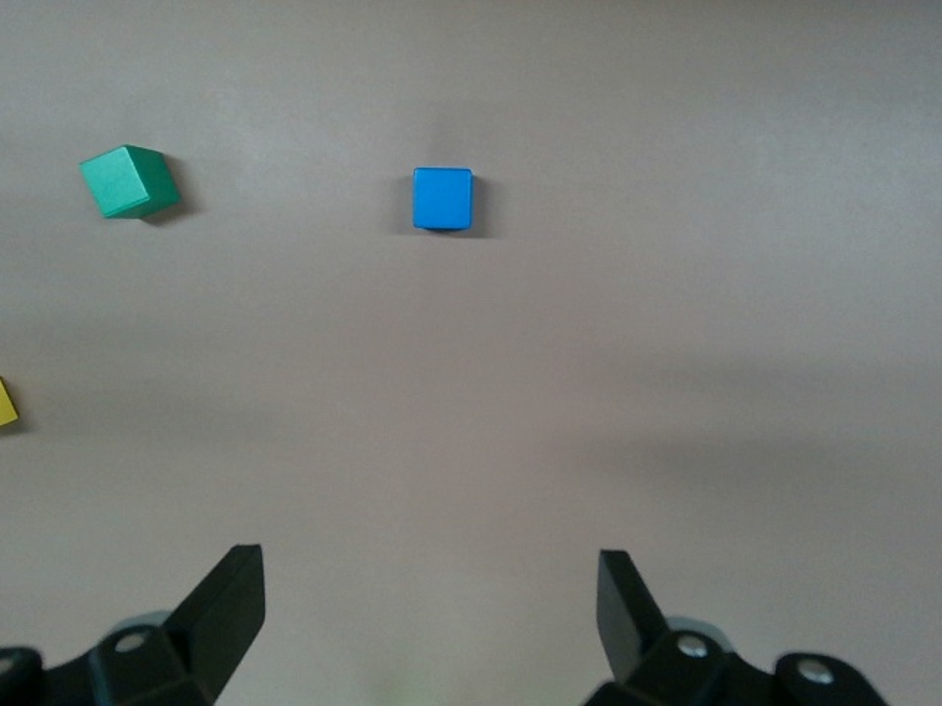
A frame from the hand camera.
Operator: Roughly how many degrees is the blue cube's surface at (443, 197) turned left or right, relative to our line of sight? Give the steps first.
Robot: Normal (right, down, forward): [-0.05, 0.21, -0.98]
Result: 5° left.
